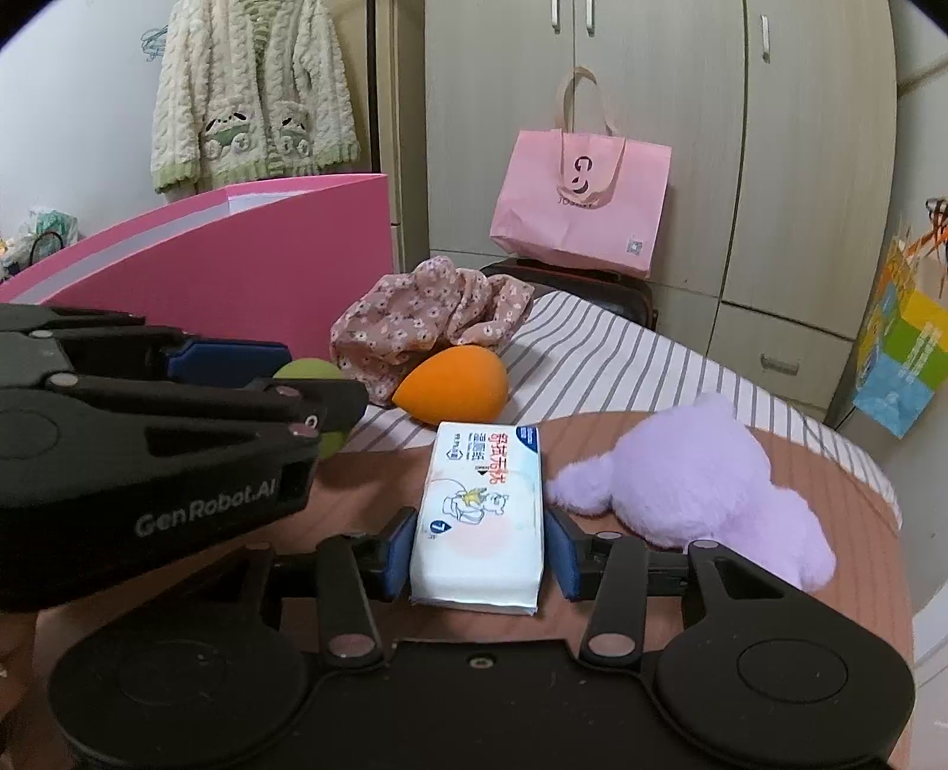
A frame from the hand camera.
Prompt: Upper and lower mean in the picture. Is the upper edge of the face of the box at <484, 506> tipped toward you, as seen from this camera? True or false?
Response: False.

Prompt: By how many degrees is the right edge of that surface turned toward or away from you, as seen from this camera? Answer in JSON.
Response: {"direction": "toward", "degrees": 1}

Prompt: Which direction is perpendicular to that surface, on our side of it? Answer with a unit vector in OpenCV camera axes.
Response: (-0.03, -0.78, -0.62)

